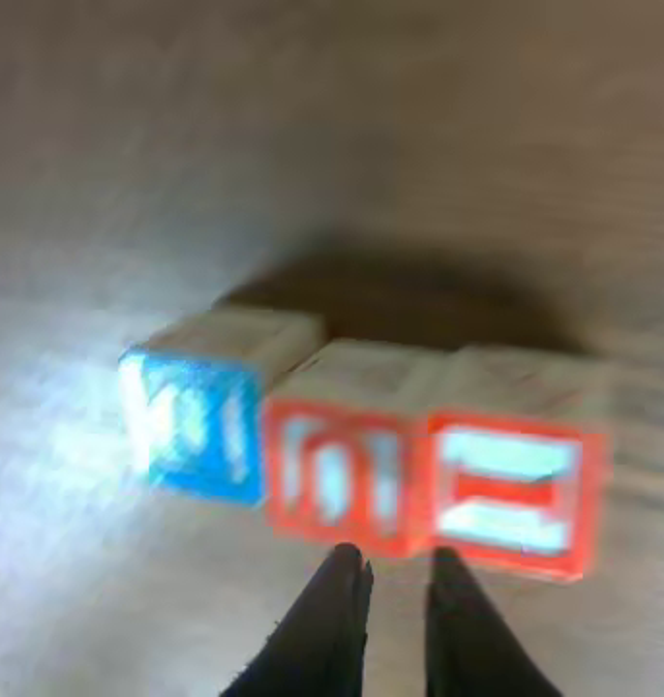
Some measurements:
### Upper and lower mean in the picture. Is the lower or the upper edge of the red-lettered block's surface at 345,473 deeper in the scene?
Lower.

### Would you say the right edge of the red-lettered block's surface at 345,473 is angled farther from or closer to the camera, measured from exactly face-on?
Closer.

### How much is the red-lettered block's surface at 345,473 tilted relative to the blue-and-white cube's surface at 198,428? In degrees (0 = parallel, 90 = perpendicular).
1 deg.

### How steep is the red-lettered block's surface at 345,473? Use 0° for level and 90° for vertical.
2 deg.

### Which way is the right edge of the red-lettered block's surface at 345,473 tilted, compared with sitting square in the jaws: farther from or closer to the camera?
Closer.

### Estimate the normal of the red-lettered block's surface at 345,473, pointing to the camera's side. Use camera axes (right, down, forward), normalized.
(-0.41, 0.31, -0.86)

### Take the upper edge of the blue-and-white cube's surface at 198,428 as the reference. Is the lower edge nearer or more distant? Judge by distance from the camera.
More distant.

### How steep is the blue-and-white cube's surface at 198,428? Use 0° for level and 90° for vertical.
2 deg.

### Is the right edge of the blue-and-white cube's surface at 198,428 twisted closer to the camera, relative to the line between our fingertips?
Yes.

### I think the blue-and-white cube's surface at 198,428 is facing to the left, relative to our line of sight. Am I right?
Yes.

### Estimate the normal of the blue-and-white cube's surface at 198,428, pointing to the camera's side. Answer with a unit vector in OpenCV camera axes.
(-0.39, 0.32, -0.86)

